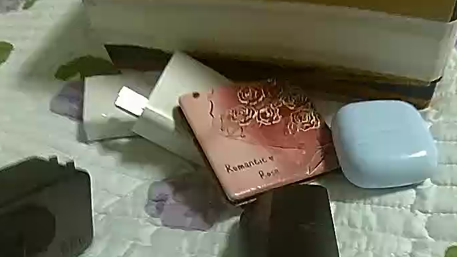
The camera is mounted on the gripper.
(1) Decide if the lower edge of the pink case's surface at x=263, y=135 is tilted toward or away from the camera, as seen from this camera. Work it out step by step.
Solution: Normal (right, down, forward): [0.17, -0.66, -0.73]
Result: toward
